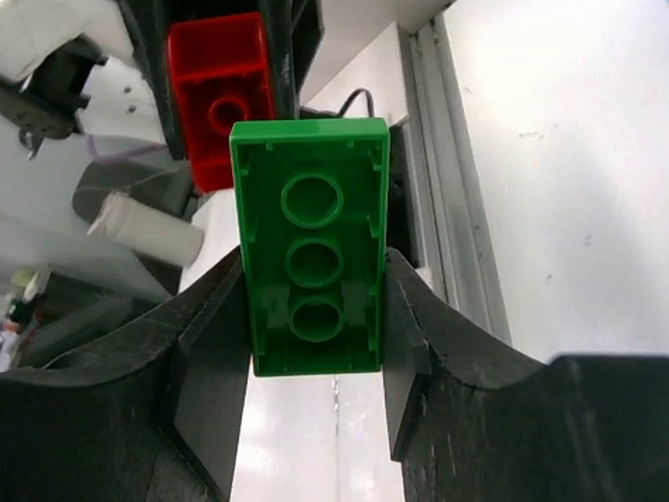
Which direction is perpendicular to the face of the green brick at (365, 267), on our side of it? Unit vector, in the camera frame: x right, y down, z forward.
x=0.09, y=0.52, z=-0.85
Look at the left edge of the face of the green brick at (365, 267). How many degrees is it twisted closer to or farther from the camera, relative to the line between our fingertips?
6 degrees closer to the camera
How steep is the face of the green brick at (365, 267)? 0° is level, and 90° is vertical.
78 degrees
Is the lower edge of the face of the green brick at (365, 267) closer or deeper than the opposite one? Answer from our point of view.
deeper
